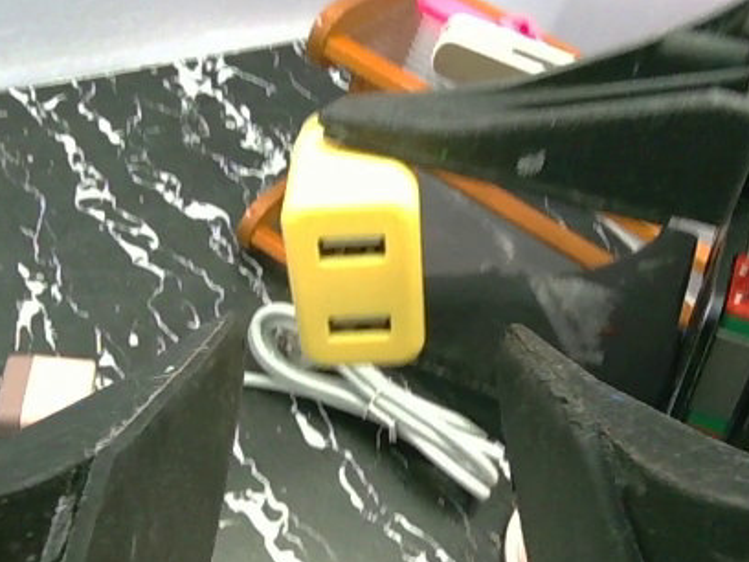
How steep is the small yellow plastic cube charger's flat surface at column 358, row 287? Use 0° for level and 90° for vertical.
74 degrees
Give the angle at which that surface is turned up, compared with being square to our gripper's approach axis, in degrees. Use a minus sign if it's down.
20
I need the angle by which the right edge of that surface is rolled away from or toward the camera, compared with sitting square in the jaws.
Toward by 2 degrees
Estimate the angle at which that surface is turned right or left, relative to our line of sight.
Left by 5 degrees
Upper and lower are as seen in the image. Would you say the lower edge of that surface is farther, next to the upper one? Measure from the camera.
Yes
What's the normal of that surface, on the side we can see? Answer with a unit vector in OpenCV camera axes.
x=-0.05, y=0.52, z=-0.85
